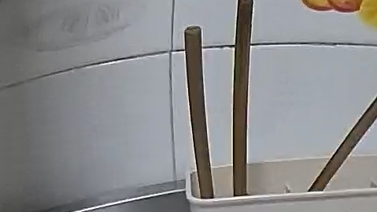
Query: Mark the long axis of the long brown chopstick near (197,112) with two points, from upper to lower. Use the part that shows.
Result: (192,26) and (207,199)
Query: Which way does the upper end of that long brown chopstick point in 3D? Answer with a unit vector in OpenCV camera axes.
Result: (-0.12, -0.86, -0.50)
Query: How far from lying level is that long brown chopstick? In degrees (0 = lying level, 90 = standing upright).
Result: 68 degrees.
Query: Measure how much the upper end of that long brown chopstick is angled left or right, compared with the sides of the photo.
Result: Left by 5 degrees.
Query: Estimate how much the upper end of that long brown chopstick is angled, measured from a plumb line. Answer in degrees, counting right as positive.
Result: -3
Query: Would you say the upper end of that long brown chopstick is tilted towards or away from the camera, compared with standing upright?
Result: Towards.
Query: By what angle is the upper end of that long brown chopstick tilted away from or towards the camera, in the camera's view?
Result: Towards by 32 degrees.
